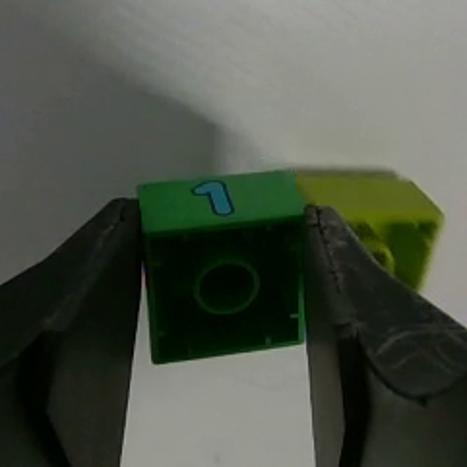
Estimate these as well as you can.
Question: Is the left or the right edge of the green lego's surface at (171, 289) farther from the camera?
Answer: Right.

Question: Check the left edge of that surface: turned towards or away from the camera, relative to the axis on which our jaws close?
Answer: Towards.

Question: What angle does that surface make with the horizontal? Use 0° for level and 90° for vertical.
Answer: 4°.

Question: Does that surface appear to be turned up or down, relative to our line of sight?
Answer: Down.

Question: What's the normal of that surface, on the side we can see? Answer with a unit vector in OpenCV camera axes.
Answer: x=0.19, y=0.50, z=-0.84

